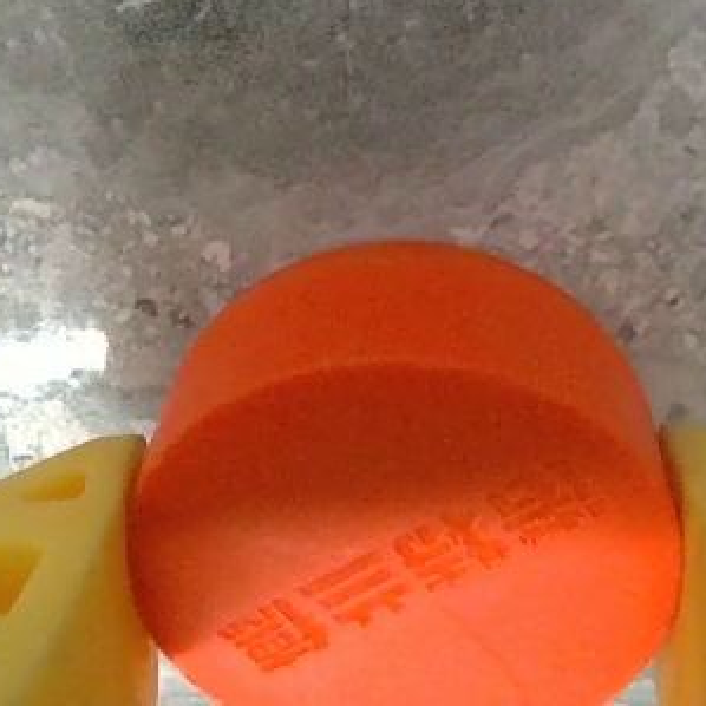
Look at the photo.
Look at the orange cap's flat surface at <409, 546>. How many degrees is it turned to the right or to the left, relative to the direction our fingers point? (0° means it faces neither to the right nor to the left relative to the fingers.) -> to the left by 1°
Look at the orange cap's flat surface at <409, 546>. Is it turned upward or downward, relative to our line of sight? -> downward
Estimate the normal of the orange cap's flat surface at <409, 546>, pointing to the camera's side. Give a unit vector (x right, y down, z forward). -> [-0.04, 0.58, -0.81]
